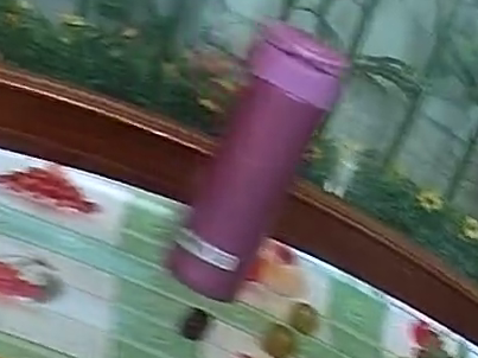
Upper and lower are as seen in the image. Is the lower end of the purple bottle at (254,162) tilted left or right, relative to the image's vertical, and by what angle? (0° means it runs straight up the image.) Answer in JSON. {"direction": "left", "degrees": 24}
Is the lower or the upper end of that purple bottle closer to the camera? Upper
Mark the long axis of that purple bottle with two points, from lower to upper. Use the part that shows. (195,290) and (310,36)
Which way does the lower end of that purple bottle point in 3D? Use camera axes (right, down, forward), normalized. (-0.42, 0.89, 0.18)
